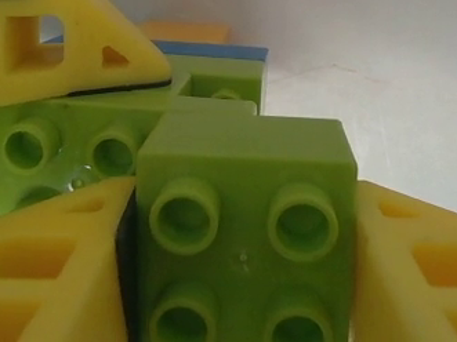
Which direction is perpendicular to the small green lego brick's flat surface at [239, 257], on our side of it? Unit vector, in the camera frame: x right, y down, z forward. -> [-0.04, 0.40, -0.91]
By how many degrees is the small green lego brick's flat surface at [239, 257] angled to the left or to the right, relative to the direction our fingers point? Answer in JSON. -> {"direction": "left", "degrees": 1}
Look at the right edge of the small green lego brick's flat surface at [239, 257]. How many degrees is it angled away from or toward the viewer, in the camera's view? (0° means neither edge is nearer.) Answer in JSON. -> {"direction": "toward", "degrees": 1}
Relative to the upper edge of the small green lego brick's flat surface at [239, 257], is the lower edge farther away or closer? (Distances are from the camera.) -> farther away
